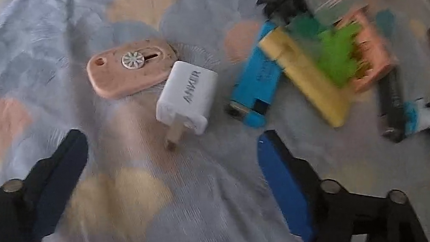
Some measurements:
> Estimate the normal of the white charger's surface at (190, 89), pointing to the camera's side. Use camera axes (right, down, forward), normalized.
(0.17, -0.37, -0.91)
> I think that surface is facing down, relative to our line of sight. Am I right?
No.
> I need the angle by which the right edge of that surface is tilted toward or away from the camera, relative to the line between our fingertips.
0°.
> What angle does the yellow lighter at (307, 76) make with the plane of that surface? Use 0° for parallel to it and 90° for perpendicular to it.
12°.
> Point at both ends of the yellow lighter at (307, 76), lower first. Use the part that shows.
(345, 121) and (267, 33)
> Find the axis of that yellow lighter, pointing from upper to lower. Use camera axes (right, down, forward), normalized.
(0.68, 0.73, 0.06)
